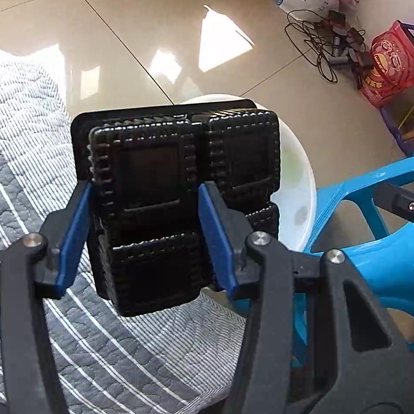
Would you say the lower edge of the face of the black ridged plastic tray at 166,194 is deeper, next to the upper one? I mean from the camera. Yes.
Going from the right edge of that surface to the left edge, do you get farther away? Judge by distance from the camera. No.
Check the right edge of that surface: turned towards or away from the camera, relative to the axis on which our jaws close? Away.
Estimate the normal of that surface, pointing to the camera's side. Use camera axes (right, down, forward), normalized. (0.50, 0.24, -0.83)
